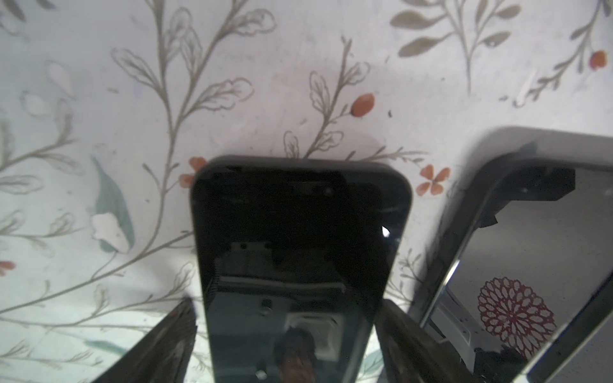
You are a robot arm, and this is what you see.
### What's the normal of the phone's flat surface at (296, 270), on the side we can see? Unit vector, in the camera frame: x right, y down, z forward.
(0.13, 0.40, -0.91)

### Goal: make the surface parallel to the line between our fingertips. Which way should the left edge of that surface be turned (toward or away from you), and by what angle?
turn it away from me by 2 deg

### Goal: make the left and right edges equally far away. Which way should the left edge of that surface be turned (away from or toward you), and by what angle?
turn it away from me by 6 deg

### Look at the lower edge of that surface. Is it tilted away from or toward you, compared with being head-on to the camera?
away

